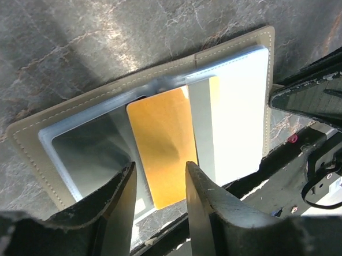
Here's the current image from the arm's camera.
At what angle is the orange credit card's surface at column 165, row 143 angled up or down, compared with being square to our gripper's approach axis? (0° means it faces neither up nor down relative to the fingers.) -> Up by 21 deg
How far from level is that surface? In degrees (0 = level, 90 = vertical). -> 8 deg
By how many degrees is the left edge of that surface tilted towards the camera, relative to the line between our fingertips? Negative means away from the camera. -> 18
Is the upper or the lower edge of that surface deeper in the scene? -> The lower edge
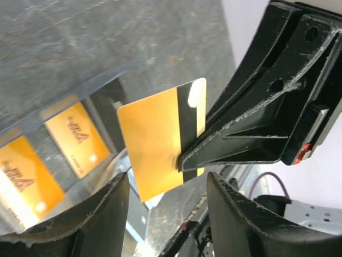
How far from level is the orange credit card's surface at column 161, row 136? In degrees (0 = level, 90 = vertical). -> 39 deg
